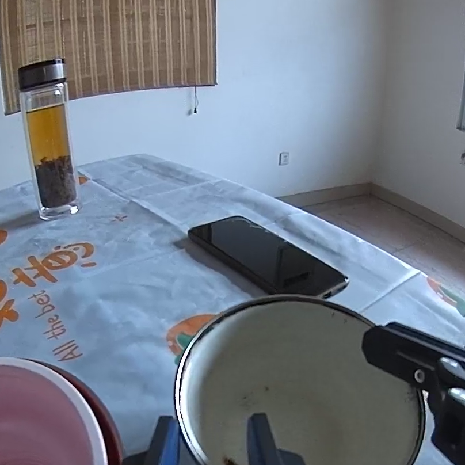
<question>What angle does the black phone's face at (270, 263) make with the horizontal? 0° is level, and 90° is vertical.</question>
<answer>1°</answer>
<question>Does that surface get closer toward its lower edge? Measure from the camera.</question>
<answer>Yes</answer>
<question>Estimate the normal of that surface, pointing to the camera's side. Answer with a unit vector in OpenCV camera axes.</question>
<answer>[0.05, -0.90, -0.44]</answer>
